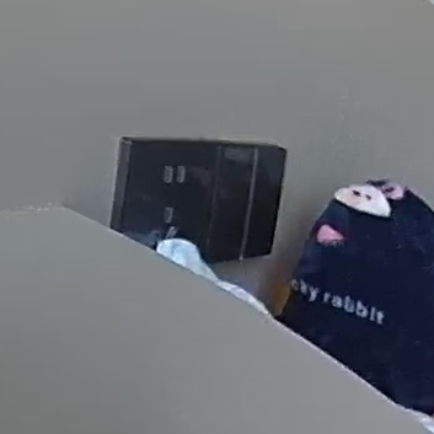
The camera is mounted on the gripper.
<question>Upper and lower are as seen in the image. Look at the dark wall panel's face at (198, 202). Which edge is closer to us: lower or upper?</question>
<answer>the upper edge</answer>
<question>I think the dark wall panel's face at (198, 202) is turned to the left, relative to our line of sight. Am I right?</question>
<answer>no</answer>
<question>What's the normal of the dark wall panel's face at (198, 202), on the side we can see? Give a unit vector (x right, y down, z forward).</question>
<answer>[0.77, 0.31, -0.55]</answer>
